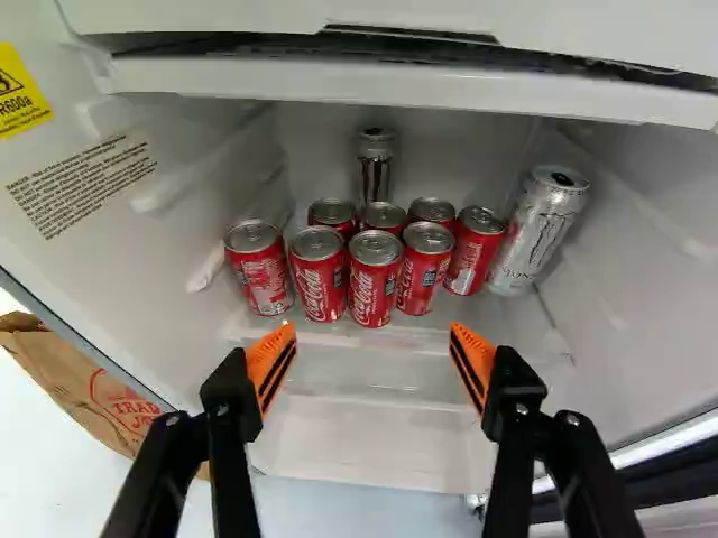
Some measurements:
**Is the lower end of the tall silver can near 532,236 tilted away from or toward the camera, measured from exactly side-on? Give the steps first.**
Ends: lower 503,296; upper 566,166
Axis, upper to lower (right, down, forward): [0.01, 0.77, 0.63]
Result: Away from the camera.

